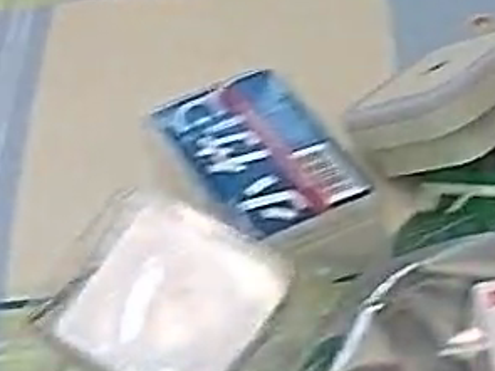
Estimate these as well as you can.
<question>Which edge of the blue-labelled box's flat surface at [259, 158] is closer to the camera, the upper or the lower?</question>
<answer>The lower edge.</answer>
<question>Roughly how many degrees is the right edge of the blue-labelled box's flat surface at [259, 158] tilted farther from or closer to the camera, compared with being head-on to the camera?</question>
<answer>3° closer to the camera.</answer>
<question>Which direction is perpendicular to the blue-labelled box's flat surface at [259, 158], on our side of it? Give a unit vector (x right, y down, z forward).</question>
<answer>[-0.05, -0.70, -0.71]</answer>
